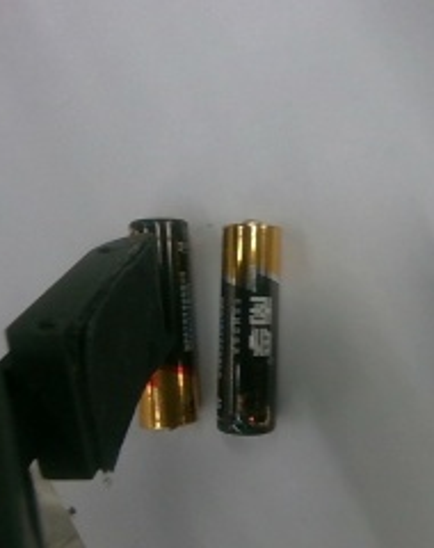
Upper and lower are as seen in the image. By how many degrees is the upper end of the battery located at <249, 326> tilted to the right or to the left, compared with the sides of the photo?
1° to the right
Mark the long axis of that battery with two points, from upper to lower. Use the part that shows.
<251, 222> and <246, 434>
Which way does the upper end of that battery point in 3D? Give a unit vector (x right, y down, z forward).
(0.03, -1.00, 0.02)
